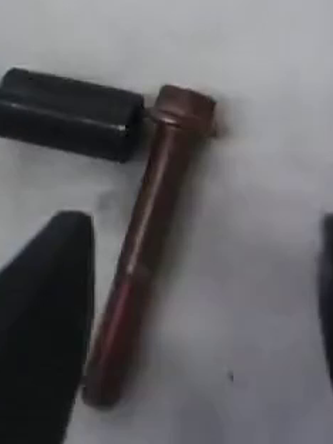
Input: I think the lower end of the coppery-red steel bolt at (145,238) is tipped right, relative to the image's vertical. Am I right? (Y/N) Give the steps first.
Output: Ends: lower (96,406); upper (188,89)
Result: N
